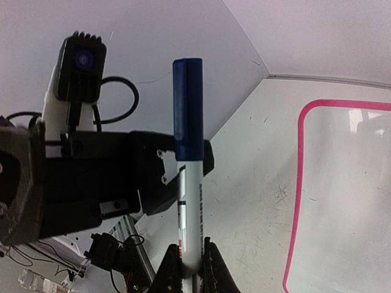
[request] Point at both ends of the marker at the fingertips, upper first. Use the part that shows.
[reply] [188, 58] and [193, 277]
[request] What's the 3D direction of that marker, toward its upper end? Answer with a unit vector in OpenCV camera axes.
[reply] [-0.02, -1.00, -0.04]
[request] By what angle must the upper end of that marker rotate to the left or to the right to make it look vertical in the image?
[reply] turn it to the right by 1 deg
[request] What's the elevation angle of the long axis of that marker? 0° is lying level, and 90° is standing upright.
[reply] 41 deg
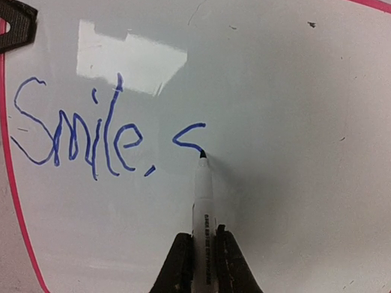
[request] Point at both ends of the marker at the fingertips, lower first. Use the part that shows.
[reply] [205, 292] and [203, 149]
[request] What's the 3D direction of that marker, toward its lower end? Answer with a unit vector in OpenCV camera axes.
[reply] [-0.02, 0.43, -0.90]
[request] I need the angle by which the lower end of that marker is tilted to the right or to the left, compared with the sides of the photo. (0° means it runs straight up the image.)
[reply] to the right by 1 deg
